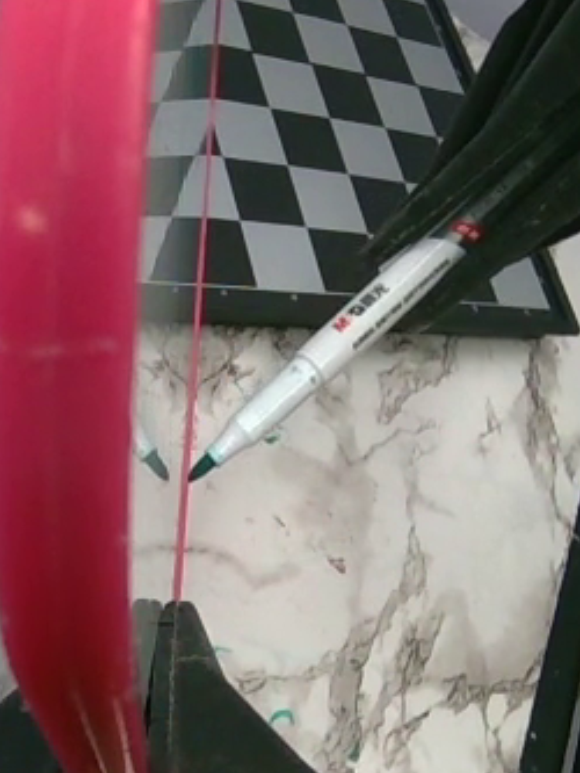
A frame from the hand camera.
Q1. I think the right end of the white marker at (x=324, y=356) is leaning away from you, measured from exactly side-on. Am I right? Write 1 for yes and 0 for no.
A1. 1

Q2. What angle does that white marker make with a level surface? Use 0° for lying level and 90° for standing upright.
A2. 25°

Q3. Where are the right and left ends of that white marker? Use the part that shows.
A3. (x=470, y=223) and (x=190, y=478)

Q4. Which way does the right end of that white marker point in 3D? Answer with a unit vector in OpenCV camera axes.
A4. (0.70, -0.64, 0.31)

